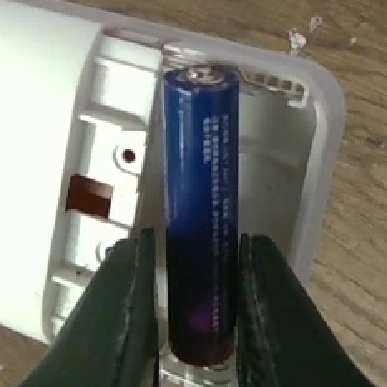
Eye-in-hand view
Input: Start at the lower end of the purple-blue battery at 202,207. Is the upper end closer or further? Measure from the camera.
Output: Closer
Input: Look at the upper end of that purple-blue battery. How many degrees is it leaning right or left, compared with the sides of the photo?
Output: 0°
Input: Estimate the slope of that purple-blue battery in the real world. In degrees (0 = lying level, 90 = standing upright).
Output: 30°
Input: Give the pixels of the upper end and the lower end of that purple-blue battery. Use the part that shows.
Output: 201,65 and 203,364
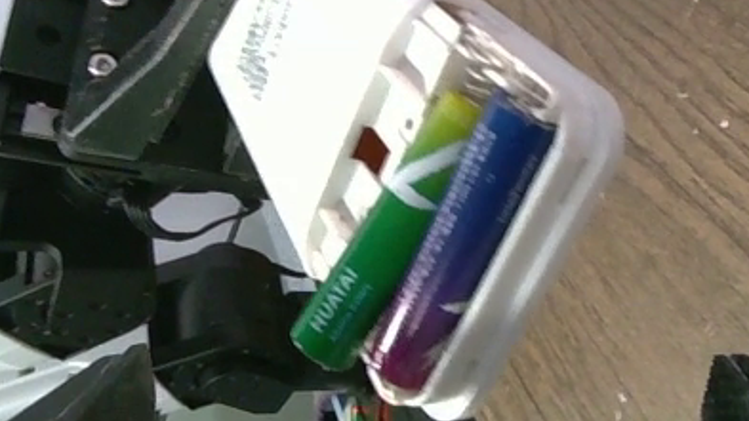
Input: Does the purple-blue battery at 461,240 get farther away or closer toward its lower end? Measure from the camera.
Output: Farther away
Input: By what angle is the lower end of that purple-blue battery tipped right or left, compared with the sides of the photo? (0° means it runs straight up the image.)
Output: Left by 27°
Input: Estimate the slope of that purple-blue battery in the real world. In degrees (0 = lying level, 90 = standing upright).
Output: 3°
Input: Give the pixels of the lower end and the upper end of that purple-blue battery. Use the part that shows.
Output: 389,383 and 529,103
